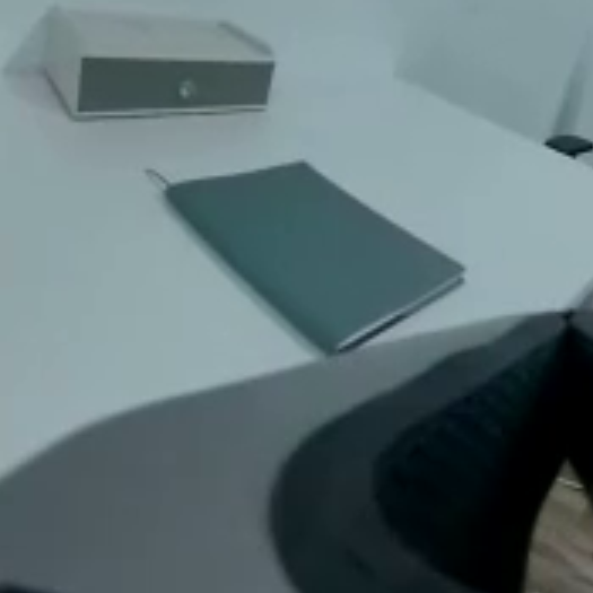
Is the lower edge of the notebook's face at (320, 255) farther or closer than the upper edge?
Closer.

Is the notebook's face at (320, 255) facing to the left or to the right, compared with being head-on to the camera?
To the right.

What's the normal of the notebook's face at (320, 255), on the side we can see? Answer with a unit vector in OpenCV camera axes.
x=0.10, y=-0.76, z=-0.64

